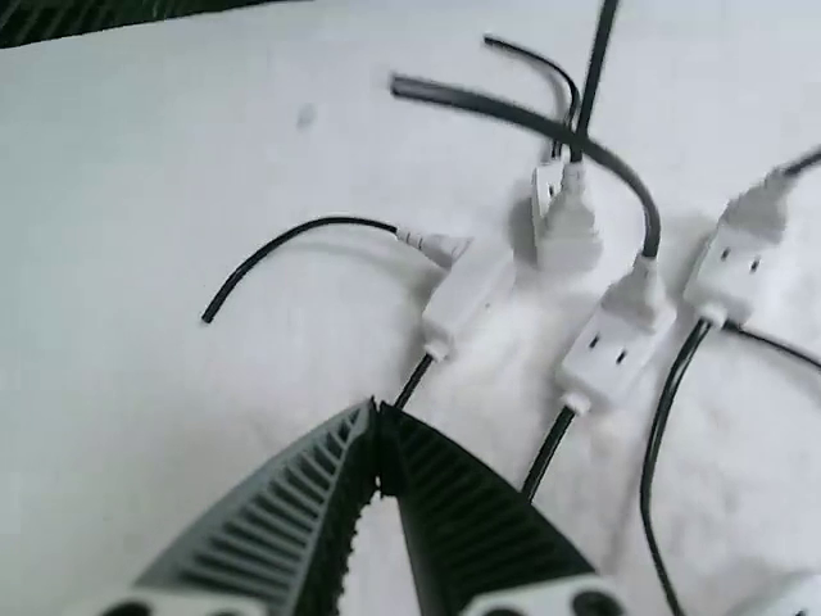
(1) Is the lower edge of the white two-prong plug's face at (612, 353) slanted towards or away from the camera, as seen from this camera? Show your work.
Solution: Normal (right, down, forward): [-0.10, -0.41, -0.90]
Result: Towards the camera.
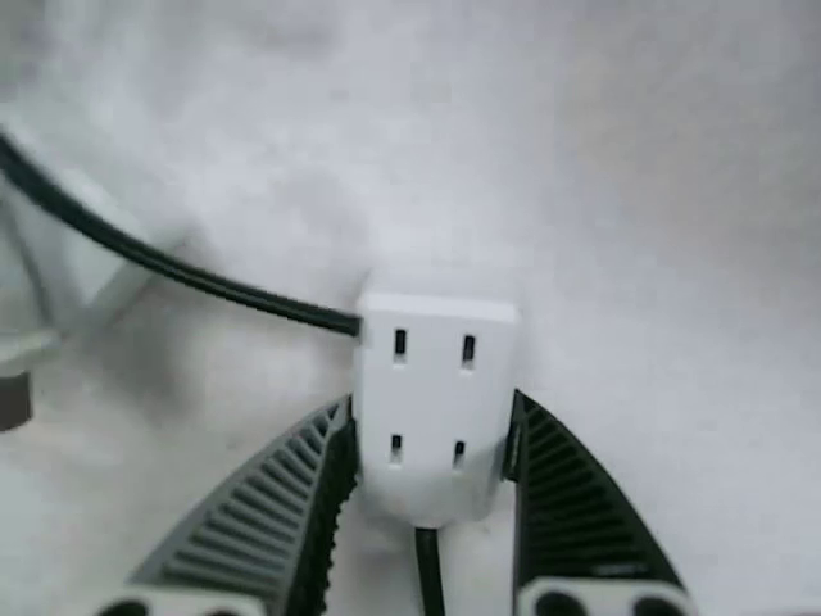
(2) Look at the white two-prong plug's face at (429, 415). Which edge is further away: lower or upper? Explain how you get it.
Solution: Normal (right, down, forward): [-0.07, 0.37, -0.92]
Result: The lower edge.
